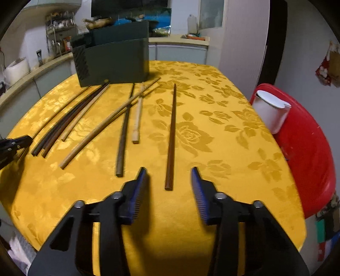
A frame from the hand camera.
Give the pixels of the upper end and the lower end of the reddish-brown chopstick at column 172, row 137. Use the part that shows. column 175, row 84 and column 168, row 190
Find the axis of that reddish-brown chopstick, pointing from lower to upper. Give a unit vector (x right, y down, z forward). x=0.06, y=-0.70, z=0.71
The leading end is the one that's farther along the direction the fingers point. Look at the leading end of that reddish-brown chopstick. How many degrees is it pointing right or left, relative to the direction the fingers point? 4° right
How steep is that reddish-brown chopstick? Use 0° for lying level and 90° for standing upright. 0°
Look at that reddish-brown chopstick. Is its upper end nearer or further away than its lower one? Further away
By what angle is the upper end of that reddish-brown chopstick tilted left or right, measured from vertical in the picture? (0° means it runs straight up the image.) 4° right
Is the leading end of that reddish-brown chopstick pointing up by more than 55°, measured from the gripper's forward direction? No
